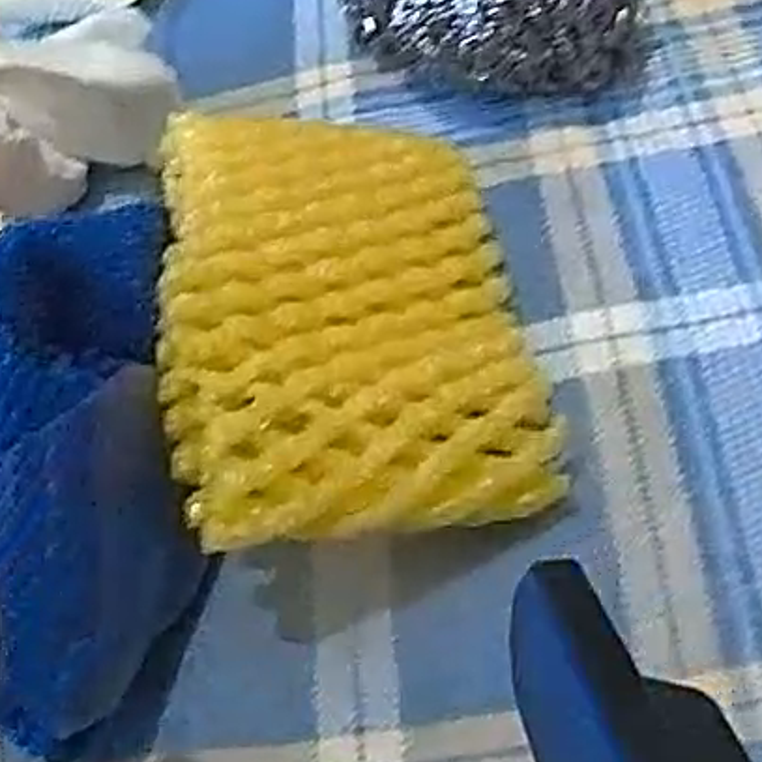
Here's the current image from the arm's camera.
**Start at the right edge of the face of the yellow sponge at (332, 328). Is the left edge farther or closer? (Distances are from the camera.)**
closer

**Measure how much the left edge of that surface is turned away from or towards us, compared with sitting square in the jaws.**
towards us by 13°

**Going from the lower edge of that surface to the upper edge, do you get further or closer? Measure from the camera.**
further

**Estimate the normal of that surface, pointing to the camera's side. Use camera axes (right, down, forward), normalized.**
x=0.31, y=-0.58, z=-0.76

